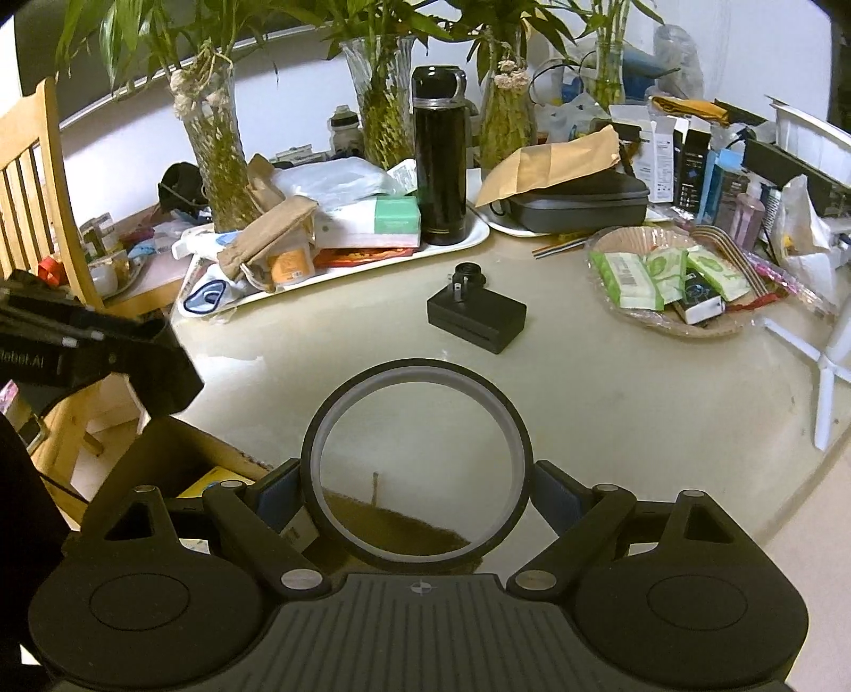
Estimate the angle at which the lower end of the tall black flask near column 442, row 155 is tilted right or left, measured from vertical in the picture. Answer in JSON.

{"direction": "right", "degrees": 2}

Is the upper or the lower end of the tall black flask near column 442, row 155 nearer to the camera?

upper

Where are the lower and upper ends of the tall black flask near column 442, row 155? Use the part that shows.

column 445, row 246 and column 438, row 65

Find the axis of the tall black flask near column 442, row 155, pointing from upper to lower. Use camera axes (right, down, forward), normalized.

[0.05, 0.75, 0.66]

